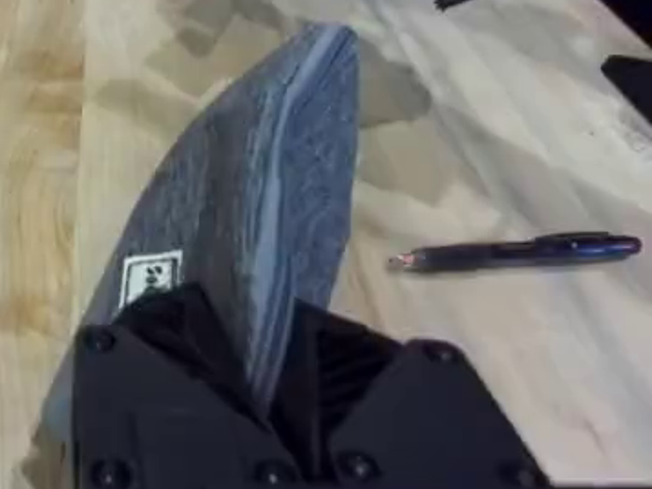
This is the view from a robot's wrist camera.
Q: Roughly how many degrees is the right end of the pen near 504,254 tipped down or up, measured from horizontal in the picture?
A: up by 5°
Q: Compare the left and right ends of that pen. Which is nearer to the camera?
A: the left end
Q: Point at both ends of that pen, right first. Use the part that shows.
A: 640,244 and 390,263
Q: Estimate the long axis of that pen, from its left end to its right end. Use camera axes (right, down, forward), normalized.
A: (0.82, -0.06, 0.57)
